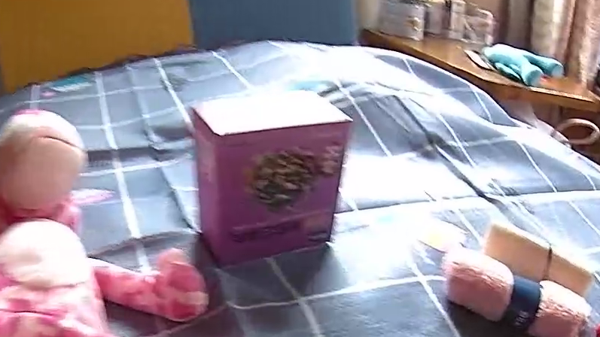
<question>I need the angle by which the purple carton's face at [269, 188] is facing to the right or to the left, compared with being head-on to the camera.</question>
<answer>27° to the right</answer>
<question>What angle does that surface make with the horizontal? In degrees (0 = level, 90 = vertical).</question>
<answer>87°</answer>
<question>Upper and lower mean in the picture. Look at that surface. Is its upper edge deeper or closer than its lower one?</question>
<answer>closer</answer>
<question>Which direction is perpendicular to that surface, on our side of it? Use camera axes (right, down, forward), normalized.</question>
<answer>(0.44, 0.46, -0.77)</answer>
